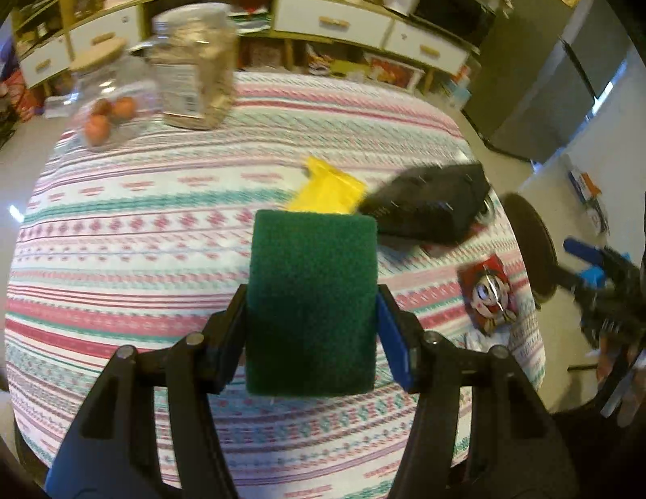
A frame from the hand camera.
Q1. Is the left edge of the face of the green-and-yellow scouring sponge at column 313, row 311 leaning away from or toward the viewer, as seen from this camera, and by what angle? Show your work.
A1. Normal (right, down, forward): [0.14, -0.22, -0.97]
Result: toward the viewer by 6°

